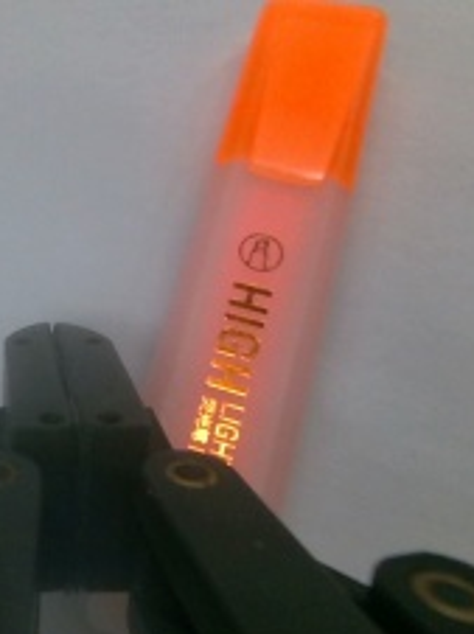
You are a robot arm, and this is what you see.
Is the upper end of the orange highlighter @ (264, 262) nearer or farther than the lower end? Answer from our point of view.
farther
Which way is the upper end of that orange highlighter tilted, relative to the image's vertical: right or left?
right
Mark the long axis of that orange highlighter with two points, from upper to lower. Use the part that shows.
(324, 1) and (210, 488)
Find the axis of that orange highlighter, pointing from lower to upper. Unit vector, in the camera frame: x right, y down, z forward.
[0.21, -0.96, 0.19]
